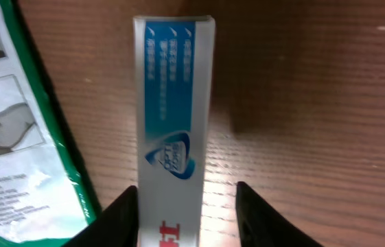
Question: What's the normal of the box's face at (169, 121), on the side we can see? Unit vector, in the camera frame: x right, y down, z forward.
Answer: (-0.02, 0.29, -0.96)

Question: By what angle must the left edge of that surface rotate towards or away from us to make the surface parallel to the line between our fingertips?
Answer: turn it towards us by 3°

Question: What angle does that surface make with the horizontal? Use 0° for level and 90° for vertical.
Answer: 3°

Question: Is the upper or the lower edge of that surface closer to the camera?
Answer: upper

